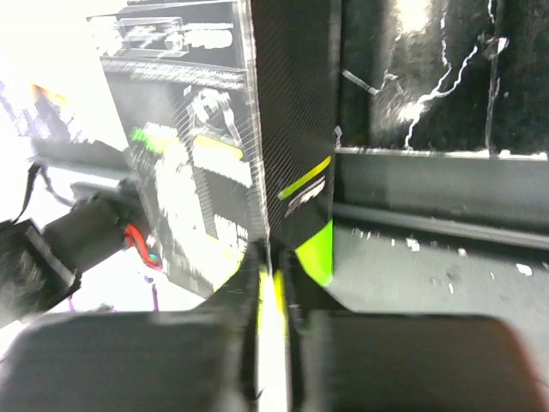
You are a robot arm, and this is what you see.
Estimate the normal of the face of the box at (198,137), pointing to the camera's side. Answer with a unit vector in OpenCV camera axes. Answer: x=-0.62, y=0.46, z=-0.64
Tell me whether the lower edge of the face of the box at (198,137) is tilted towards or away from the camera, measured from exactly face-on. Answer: away
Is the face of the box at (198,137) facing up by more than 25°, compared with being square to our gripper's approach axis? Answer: no
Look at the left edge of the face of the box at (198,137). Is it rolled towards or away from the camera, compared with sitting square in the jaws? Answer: away
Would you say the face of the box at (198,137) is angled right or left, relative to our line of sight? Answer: left
